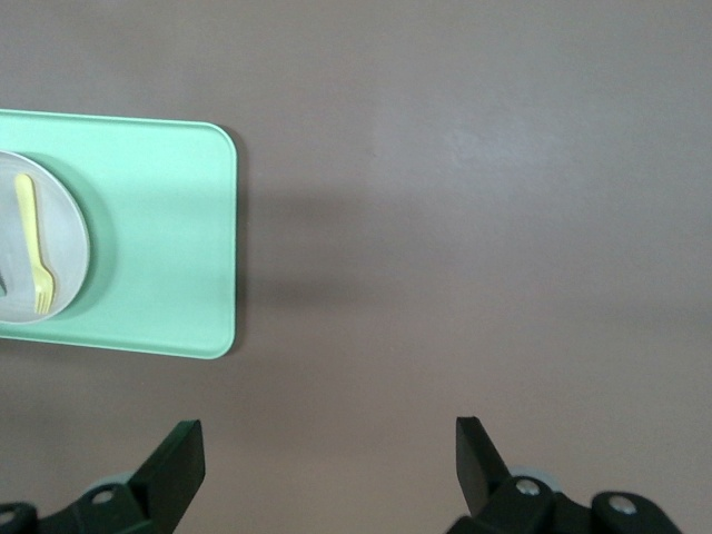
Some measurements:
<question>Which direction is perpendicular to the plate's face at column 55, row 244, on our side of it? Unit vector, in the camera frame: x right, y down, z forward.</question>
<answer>x=-0.07, y=0.22, z=-0.97</answer>
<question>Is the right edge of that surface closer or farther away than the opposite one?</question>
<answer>Closer</answer>
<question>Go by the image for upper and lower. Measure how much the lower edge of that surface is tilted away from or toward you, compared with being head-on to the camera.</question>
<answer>13 deg away from me</answer>
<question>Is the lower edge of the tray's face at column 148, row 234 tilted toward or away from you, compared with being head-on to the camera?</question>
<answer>Away from me</answer>
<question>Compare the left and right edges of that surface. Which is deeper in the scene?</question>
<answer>The left edge</answer>
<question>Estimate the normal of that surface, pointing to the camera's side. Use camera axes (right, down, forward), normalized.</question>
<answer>x=-0.09, y=0.21, z=-0.97</answer>
